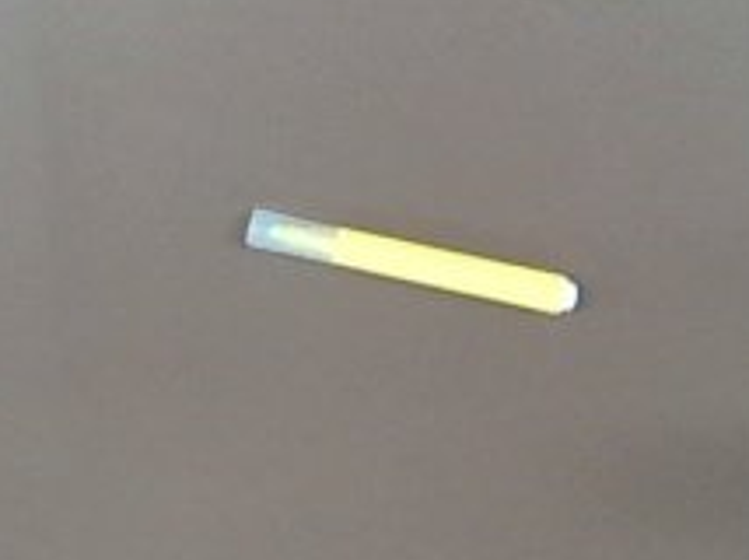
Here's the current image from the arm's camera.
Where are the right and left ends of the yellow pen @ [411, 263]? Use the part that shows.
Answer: [579, 300] and [246, 226]
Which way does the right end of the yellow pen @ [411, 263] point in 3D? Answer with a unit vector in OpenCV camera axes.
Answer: x=0.97, y=0.22, z=-0.05
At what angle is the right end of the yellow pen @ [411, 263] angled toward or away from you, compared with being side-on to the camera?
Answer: 2 degrees toward me.
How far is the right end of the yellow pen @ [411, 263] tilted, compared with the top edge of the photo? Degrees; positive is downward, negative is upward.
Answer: 12
